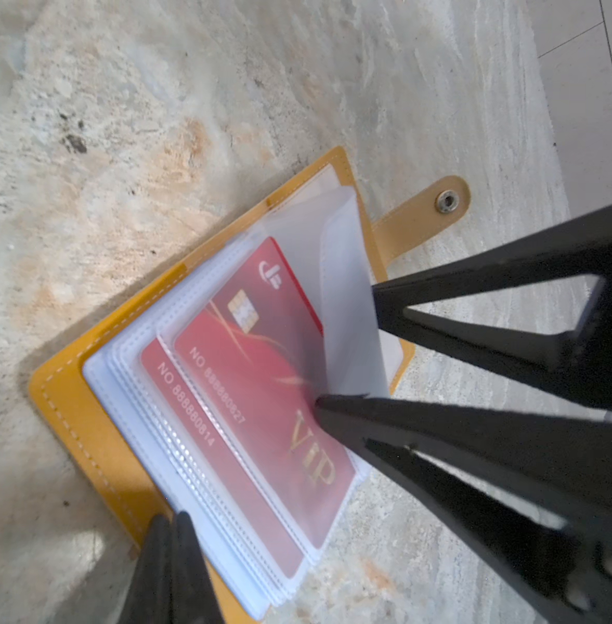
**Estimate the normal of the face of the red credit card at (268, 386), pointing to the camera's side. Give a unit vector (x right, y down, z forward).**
x=0.79, y=-0.14, z=-0.60

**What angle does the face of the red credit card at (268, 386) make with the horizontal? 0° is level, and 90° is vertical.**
0°.

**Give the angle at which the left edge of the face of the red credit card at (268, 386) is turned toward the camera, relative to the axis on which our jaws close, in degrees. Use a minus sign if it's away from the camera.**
30

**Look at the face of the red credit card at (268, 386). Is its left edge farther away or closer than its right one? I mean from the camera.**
Closer.

